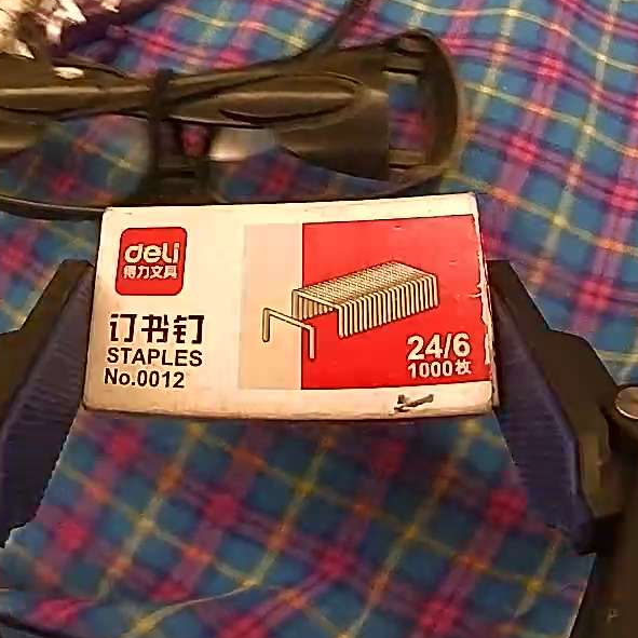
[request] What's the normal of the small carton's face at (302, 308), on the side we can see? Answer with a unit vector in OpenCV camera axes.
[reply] [-0.12, -0.21, -0.97]
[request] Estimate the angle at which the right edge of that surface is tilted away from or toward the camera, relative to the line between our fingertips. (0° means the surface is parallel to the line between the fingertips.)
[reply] 10° toward the camera
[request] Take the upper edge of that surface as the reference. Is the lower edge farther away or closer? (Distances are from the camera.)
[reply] closer
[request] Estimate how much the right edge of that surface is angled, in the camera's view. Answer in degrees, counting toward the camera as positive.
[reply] 9
